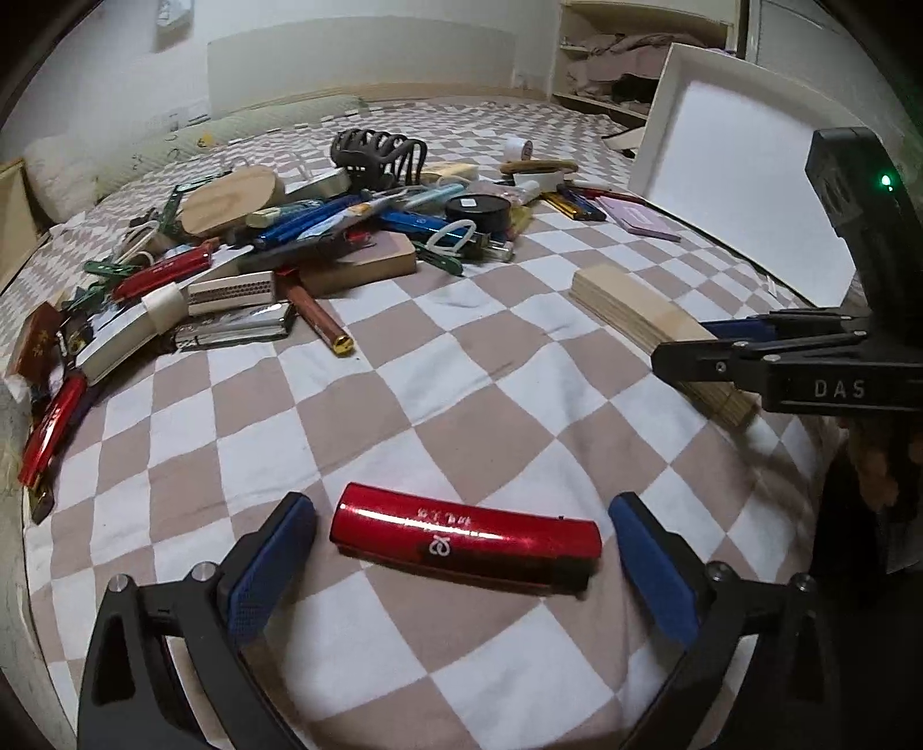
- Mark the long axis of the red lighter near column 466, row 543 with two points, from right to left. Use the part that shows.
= column 599, row 563 and column 335, row 509
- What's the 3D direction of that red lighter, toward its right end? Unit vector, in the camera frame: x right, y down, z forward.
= (0.98, 0.16, -0.14)
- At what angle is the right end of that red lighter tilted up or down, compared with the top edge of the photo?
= 11° down
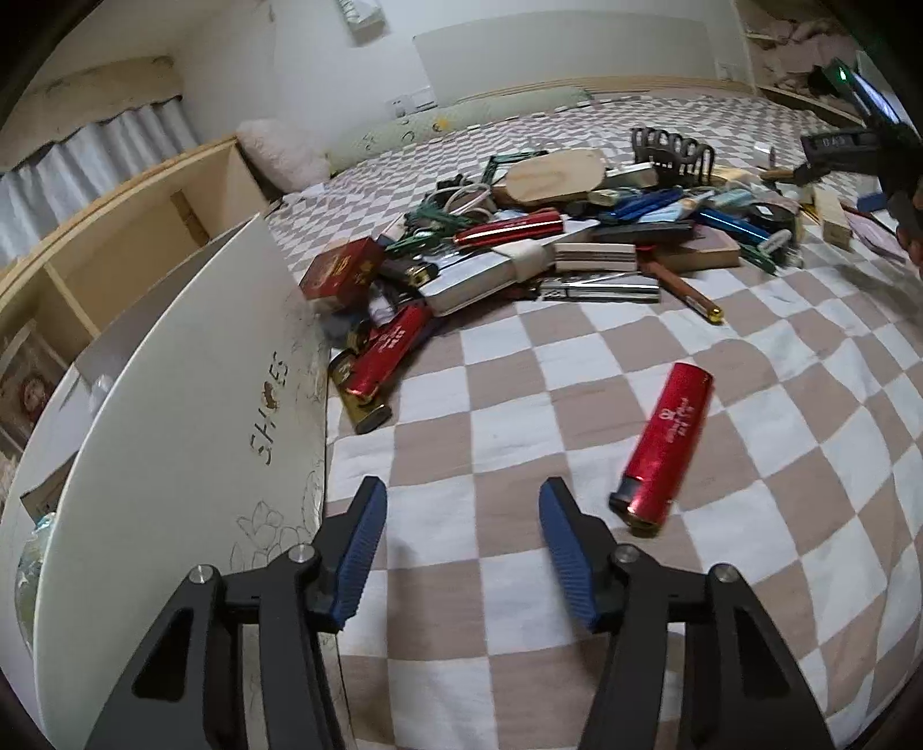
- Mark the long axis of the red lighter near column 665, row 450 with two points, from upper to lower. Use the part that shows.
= column 694, row 365 and column 627, row 531
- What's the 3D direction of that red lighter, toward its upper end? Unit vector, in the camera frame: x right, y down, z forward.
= (0.60, -0.69, 0.41)
